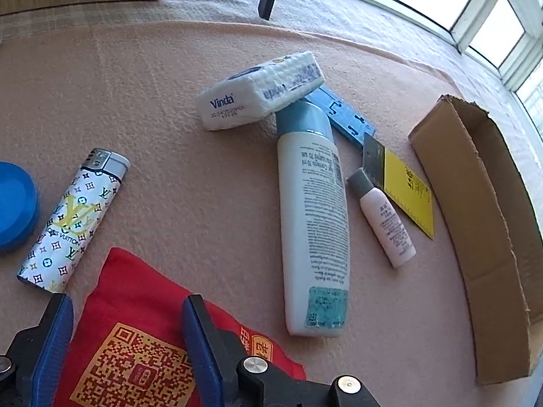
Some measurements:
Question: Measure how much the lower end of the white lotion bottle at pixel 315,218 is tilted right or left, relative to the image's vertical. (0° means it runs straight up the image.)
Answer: 4° right

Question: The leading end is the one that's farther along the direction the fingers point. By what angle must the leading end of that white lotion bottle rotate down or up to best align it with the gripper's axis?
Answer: turn it 53° down

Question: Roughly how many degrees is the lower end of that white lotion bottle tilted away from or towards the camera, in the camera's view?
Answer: 26° towards

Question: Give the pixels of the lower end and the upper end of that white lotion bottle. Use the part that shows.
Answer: 315,336 and 299,100

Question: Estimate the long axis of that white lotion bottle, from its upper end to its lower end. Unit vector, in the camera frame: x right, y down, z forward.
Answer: (0.02, 0.90, -0.44)

